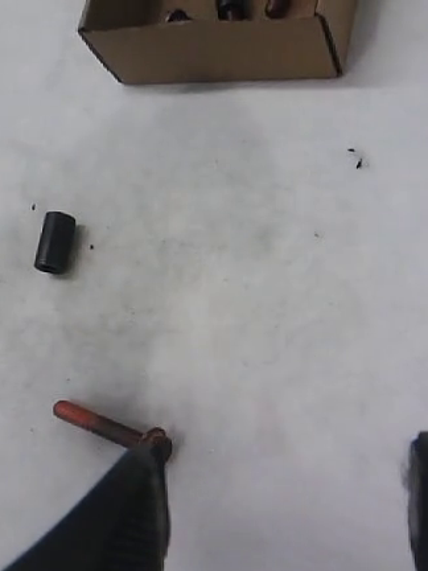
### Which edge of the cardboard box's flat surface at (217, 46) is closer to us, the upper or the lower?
the upper edge

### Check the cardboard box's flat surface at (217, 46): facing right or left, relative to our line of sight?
left

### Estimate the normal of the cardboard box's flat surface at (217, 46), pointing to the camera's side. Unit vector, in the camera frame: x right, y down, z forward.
[-0.22, 0.93, -0.30]

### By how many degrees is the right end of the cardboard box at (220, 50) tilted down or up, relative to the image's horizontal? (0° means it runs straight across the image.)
0 deg

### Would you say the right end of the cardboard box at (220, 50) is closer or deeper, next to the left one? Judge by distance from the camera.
closer

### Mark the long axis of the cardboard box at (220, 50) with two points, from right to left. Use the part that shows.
(354, 49) and (81, 50)

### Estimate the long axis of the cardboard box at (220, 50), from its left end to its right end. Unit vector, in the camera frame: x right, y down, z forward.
[0.90, 0.11, -0.42]

